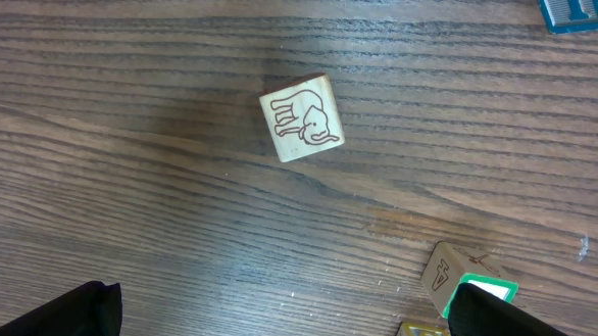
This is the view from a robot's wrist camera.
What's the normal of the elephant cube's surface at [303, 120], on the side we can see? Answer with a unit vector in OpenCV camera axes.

[0.06, 0.28, -0.96]

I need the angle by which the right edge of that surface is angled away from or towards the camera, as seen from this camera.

4° away from the camera

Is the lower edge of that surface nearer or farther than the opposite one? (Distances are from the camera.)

farther

